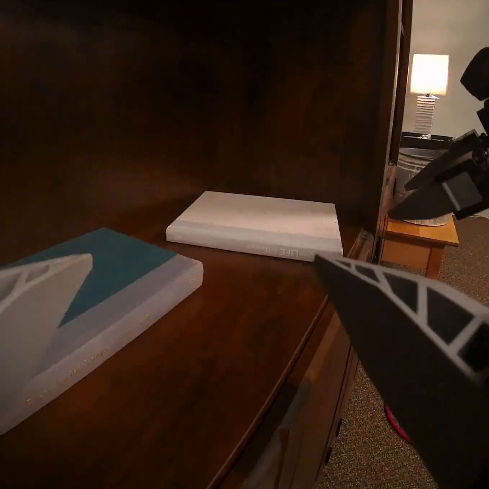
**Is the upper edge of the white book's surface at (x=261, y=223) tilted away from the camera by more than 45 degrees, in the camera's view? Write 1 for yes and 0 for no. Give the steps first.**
Normal (right, down, forward): (0.05, -0.89, -0.44)
Result: 1

